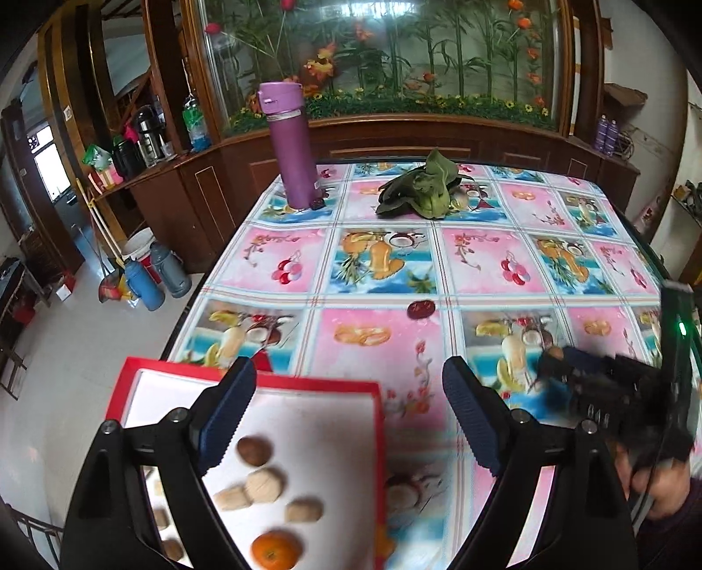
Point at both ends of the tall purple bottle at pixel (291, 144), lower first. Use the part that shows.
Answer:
(307, 209) and (276, 79)
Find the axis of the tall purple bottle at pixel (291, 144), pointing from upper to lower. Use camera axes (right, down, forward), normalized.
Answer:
[0.12, 0.68, 0.73]
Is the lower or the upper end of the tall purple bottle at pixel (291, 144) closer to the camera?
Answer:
Upper.
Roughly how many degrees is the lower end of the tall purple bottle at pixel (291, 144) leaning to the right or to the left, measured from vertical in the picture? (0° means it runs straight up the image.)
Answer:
14 deg right.
